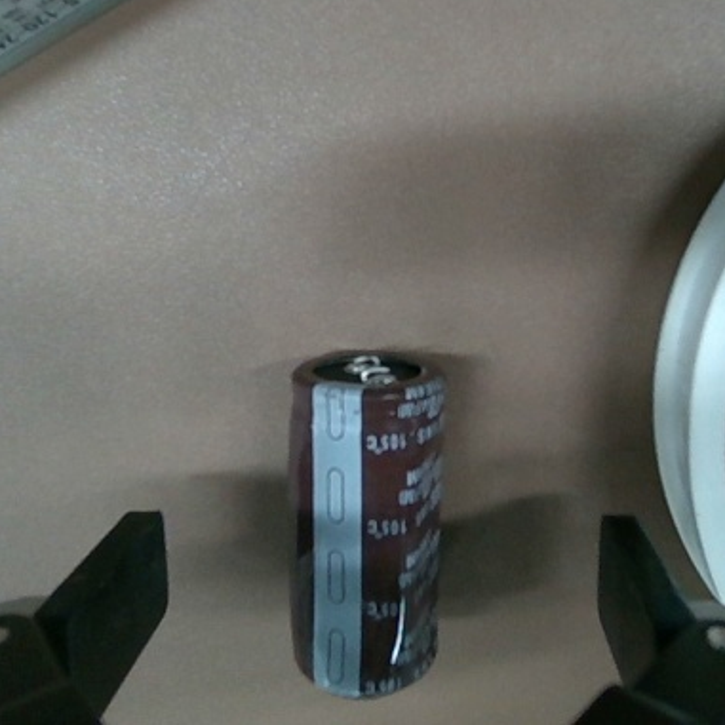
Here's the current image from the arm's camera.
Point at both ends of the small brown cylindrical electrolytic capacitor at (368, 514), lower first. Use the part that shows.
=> (369, 697) and (368, 353)
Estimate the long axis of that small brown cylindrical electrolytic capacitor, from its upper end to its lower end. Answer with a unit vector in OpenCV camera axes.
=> [0.01, 0.96, 0.26]
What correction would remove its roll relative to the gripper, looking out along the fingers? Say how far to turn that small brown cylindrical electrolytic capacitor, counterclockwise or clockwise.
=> Turn it counterclockwise by 2 degrees
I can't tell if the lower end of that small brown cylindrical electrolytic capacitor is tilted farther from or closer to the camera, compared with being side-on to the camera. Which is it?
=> Farther from the camera
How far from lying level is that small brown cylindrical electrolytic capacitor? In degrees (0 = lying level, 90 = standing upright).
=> 0 degrees
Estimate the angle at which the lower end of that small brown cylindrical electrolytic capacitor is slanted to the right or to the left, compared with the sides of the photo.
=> 0 degrees
